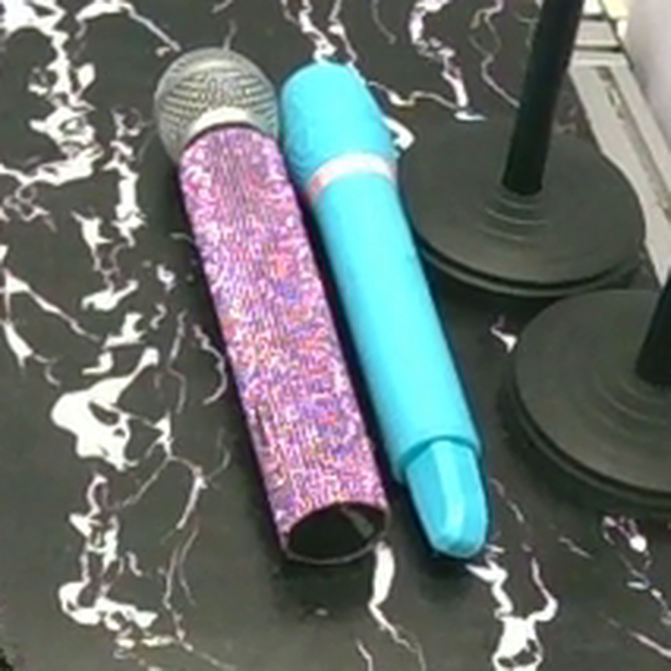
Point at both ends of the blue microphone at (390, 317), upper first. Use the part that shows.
(304, 67) and (472, 555)
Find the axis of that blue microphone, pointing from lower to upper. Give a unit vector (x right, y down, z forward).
[-0.23, -0.74, 0.63]
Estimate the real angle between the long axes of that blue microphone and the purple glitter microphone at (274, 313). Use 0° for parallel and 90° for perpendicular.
2°
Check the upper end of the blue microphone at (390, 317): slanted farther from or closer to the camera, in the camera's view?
farther from the camera
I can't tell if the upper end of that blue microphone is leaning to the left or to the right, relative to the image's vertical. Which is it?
to the left
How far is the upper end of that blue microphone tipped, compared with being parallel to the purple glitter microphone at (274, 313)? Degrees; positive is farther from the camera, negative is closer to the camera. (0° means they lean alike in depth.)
-2
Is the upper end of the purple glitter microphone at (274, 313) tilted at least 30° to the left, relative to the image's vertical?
no
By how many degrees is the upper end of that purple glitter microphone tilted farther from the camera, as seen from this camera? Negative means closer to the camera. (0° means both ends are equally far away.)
45
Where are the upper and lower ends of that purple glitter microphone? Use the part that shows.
(198, 50) and (346, 560)
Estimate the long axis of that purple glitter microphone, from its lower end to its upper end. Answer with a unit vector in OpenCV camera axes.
[-0.23, -0.72, 0.66]
